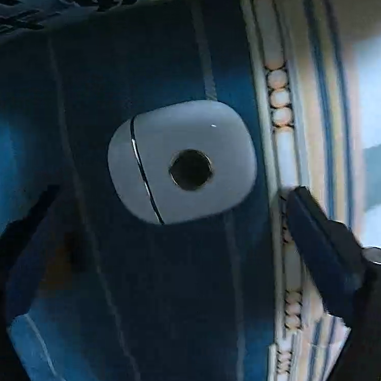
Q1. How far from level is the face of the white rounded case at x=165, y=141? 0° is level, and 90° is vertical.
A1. 3 degrees.

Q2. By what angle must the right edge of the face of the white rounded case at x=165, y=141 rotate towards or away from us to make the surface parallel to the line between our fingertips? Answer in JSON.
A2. {"turn": "away", "degrees": 8}

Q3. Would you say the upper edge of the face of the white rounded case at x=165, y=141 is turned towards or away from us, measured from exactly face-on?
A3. Towards.

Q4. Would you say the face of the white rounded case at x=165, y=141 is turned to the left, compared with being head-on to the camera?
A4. Yes.

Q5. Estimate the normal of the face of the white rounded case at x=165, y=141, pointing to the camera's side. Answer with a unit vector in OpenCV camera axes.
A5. (-0.09, 0.36, -0.93)

